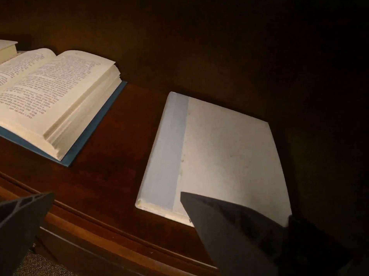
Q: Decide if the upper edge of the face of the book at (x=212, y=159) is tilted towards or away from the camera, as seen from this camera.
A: Away from the camera
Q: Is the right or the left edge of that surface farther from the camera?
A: The right edge
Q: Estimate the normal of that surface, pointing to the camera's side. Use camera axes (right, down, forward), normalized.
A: x=0.33, y=-0.69, z=-0.64
